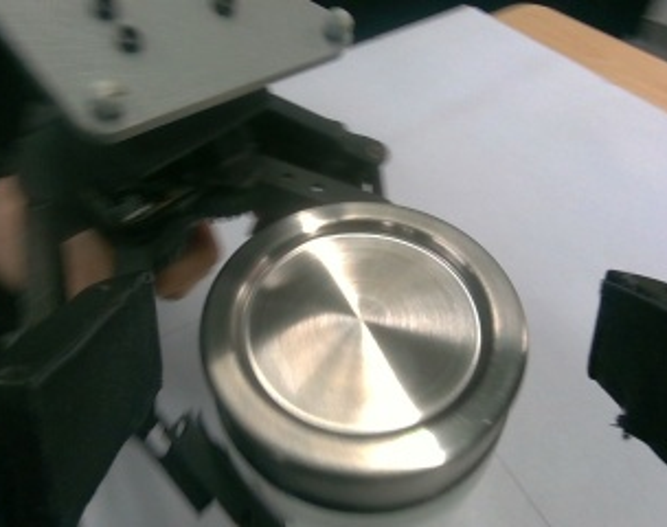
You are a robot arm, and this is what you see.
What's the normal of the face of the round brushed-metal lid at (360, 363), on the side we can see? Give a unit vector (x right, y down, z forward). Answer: (0.03, -0.56, -0.83)
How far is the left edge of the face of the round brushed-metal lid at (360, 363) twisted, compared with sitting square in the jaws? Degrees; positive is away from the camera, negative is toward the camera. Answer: -1
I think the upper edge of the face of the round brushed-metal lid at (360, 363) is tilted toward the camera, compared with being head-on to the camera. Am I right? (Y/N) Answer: N
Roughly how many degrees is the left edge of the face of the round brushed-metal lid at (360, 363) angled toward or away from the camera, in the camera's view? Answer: Toward by 5°
